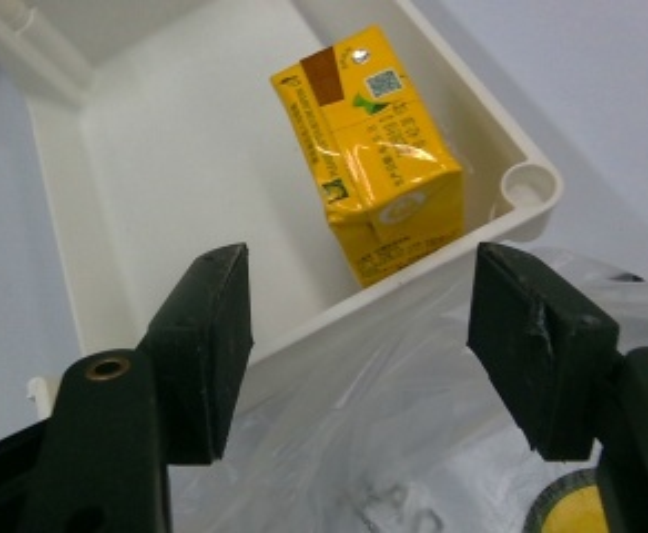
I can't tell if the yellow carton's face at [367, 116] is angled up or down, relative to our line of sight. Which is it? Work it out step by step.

Normal (right, down, forward): (-0.23, -0.37, -0.90)
Result: up

